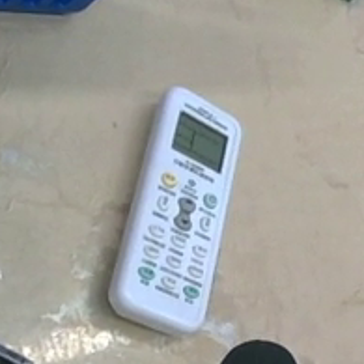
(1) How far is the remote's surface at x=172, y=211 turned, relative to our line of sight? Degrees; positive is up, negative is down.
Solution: 23
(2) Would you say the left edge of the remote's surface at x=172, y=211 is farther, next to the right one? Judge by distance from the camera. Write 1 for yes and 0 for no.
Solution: 0
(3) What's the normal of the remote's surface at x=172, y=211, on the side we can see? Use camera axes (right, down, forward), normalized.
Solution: (0.50, -0.37, -0.78)
